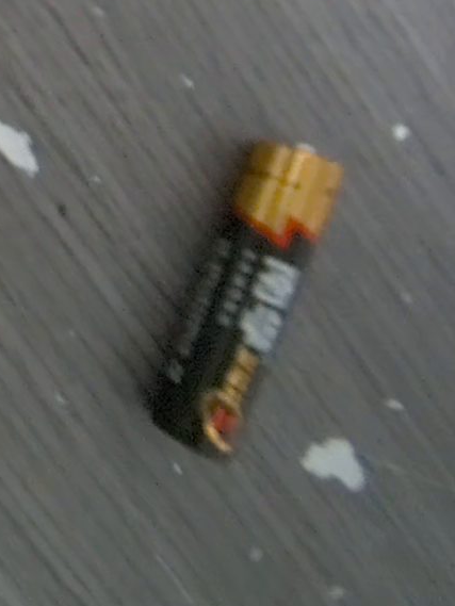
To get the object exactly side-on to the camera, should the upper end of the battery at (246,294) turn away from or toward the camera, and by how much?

turn it 2° away from the camera

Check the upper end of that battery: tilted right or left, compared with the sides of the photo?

right

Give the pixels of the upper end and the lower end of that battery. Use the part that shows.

(305,145) and (186,445)

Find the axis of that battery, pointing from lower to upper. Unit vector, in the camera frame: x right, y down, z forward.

[0.40, -0.92, -0.05]

